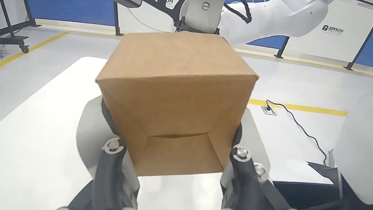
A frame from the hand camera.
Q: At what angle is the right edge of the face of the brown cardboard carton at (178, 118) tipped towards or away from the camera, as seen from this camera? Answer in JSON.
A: {"direction": "away", "degrees": 4}
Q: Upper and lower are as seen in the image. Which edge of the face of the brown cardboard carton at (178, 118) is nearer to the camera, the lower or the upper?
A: upper
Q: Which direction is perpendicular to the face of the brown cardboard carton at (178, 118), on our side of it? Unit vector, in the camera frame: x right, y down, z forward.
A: (0.09, 0.54, -0.83)
